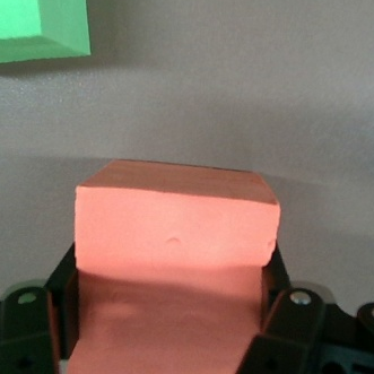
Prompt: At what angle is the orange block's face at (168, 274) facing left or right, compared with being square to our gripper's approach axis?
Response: right by 2°

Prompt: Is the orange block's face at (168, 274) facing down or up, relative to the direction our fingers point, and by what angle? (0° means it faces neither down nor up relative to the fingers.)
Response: down by 1°

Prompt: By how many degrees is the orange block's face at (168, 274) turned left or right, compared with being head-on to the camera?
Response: left by 3°

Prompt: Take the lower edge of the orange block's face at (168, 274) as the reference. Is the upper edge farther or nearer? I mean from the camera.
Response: nearer

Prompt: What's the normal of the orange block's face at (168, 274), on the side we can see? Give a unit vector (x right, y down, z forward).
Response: [-0.01, 0.29, -0.96]

